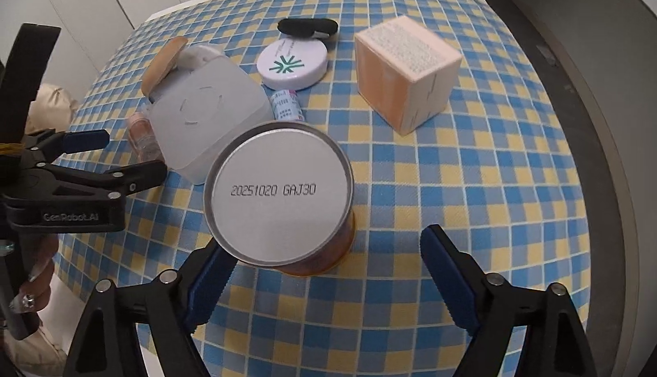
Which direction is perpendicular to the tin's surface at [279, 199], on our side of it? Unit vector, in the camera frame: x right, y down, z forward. (-0.07, -0.36, -0.93)
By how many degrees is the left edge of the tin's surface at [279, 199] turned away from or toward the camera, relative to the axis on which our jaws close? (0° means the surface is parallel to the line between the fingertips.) Away by 4 deg
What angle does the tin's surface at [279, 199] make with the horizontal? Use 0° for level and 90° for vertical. 2 deg
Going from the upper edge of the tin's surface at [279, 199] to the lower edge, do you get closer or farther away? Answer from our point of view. Closer
